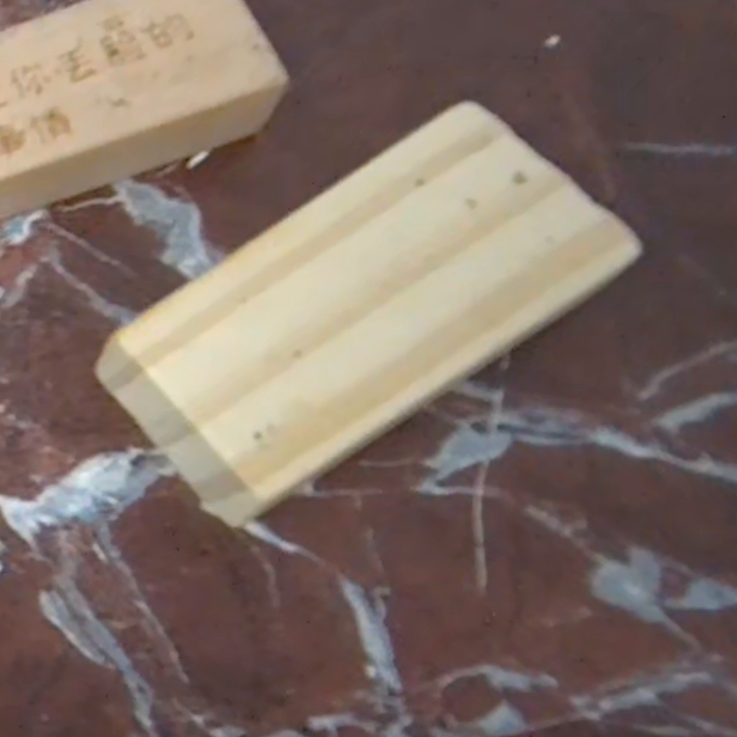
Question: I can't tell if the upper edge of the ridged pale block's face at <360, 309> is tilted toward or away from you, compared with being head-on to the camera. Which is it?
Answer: Away from me

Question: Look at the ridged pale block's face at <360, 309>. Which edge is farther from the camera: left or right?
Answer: The right edge

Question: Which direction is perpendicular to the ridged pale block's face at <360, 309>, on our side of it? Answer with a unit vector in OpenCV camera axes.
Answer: x=0.32, y=-0.39, z=-0.86

